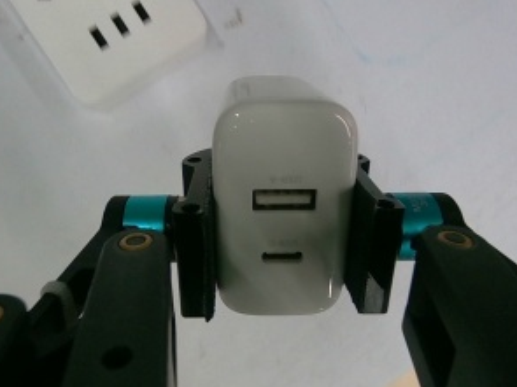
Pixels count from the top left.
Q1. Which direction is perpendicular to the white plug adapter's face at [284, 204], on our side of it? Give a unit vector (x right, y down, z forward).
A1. x=0.07, y=0.31, z=-0.95

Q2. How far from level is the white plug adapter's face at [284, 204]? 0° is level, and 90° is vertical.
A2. 15°

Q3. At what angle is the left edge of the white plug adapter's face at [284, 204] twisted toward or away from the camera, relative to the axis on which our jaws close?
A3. 0°

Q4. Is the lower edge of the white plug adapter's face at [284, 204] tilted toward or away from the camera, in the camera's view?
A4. away

